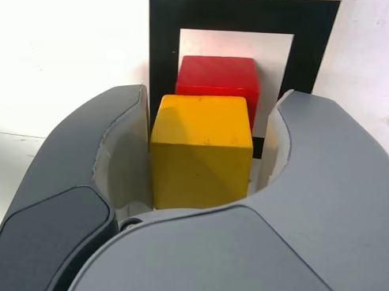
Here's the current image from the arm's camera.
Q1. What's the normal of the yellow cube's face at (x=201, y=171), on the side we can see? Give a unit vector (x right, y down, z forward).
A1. (-0.02, 0.52, -0.85)

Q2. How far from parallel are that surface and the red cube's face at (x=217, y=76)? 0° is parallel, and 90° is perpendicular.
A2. 84 degrees

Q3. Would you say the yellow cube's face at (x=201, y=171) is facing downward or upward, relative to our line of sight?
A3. down

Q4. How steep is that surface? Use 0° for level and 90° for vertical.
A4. 6 degrees

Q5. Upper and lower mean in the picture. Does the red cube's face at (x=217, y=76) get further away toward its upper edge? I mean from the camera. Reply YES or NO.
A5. YES

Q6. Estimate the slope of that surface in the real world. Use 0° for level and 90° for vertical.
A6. 90 degrees

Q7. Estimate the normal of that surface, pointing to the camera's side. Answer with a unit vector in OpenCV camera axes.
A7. (0.06, -0.79, -0.62)

